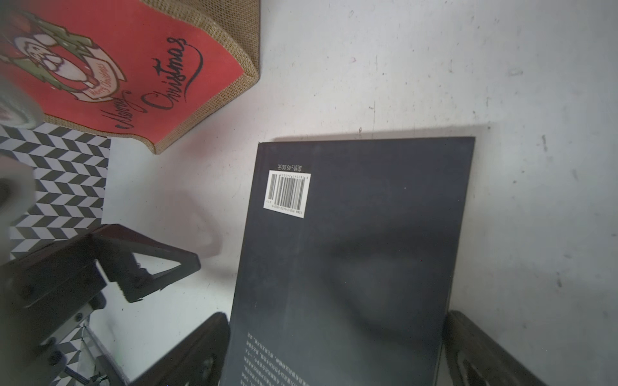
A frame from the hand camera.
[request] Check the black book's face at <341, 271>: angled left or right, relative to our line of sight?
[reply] left
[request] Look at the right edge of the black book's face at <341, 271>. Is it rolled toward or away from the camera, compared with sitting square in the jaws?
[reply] toward the camera
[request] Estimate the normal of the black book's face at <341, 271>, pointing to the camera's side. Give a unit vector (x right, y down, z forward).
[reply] [-0.62, -0.16, -0.77]
